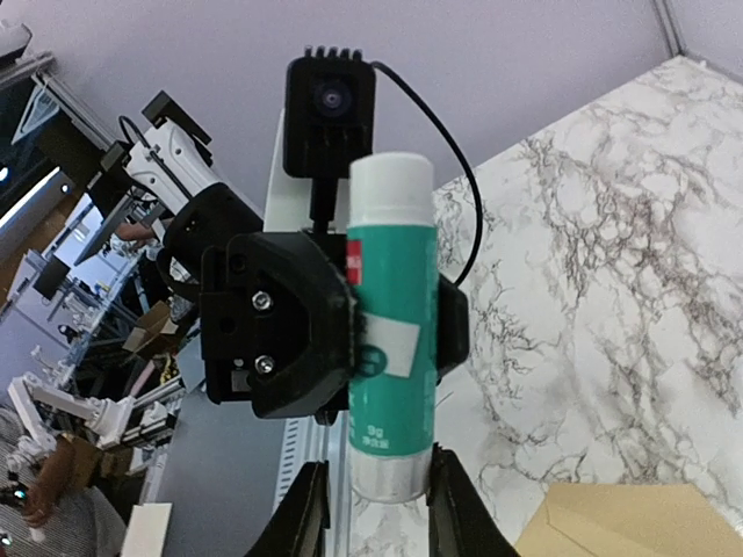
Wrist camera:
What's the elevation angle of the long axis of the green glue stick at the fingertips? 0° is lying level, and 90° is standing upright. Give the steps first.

Ends: upper (386, 153); lower (399, 502)
Axis, lower to upper (right, down, forward): (-0.04, -1.00, -0.03)
Up: (-0.59, -0.61, -0.54)
Result: 40°

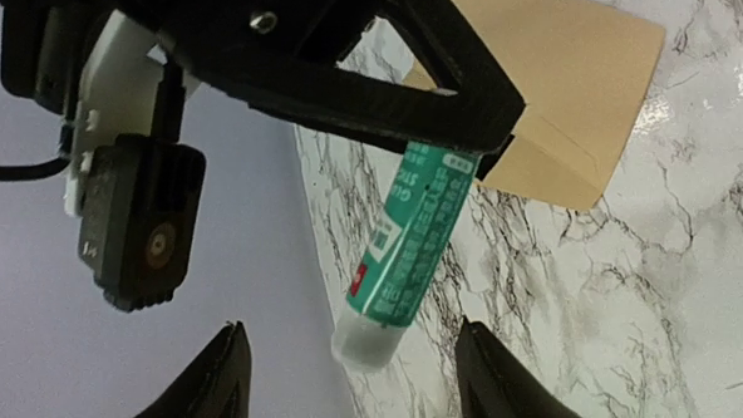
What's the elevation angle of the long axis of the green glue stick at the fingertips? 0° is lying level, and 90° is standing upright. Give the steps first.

Ends: lower (350, 368); upper (447, 143)
Axis, upper to lower (right, down, forward): (-0.37, 0.92, 0.14)
Up: (-0.84, 0.19, -0.50)
Result: 24°

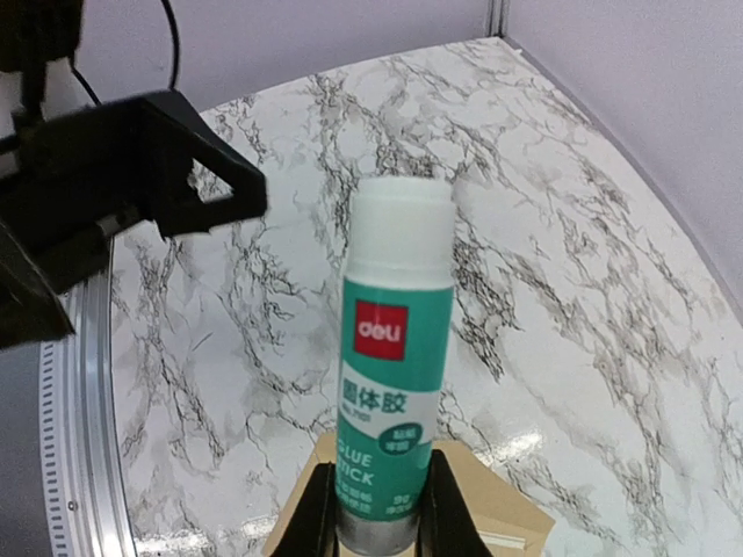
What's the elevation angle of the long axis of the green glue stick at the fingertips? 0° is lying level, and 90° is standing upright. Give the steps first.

Ends: upper (405, 177); lower (370, 555)
Axis, lower to upper (right, down, forward): (0.06, -0.98, -0.18)
Up: (-0.08, -0.49, -0.87)
Result: 39°

